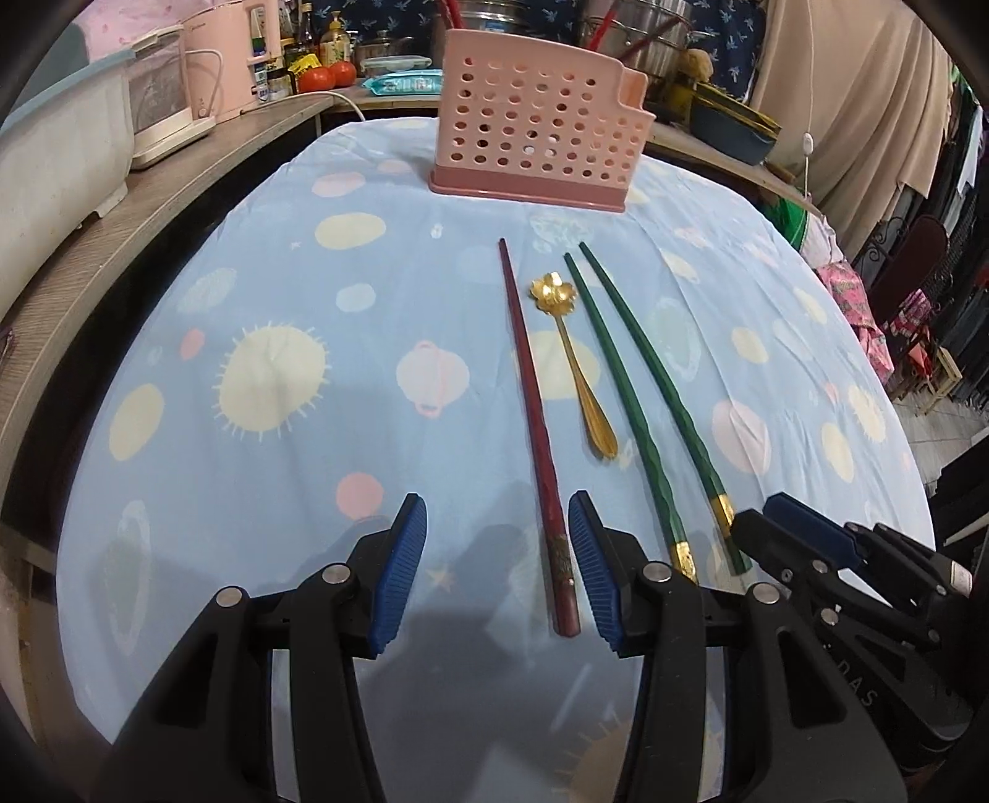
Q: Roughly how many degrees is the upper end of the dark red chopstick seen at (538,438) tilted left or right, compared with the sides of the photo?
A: Left by 9°.
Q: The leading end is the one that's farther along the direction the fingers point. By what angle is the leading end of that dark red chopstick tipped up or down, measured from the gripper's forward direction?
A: Up by 41°.
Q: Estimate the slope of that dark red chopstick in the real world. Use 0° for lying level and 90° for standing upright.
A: 0°.
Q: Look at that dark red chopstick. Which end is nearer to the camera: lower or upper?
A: Lower.
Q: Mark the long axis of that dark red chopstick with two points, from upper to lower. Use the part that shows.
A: (501,238) and (568,638)
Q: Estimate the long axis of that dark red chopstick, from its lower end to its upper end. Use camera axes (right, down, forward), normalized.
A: x=-0.09, y=-0.83, z=0.55
